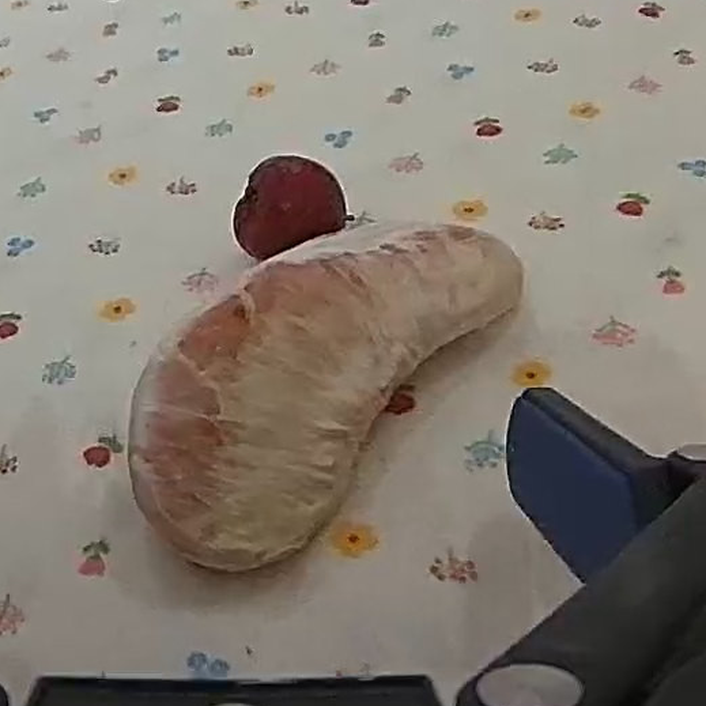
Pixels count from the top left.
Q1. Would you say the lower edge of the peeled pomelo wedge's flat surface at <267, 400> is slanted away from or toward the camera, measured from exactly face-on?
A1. Toward the camera

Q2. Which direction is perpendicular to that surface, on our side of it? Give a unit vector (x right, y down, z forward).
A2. x=0.14, y=-0.45, z=-0.88

